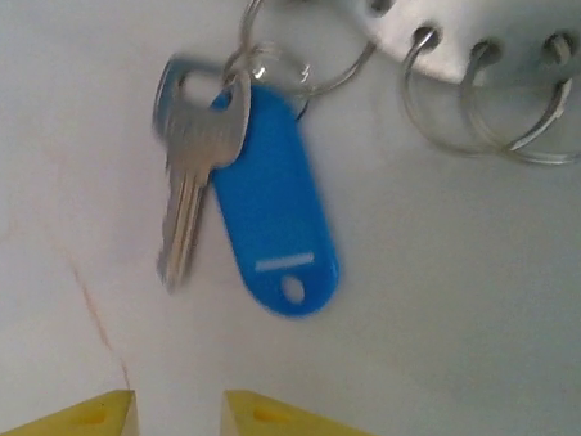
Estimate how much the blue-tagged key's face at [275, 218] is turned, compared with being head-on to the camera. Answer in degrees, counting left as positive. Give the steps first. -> Normal (right, down, forward): [-0.32, 0.20, -0.93]
Result: 21
